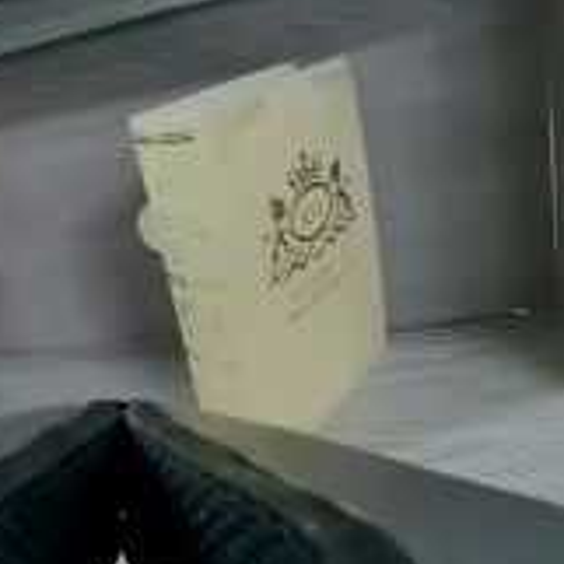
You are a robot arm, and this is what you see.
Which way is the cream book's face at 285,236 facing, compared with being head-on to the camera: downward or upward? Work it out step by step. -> Normal (right, down, forward): [0.80, 0.19, -0.57]
Result: Down.
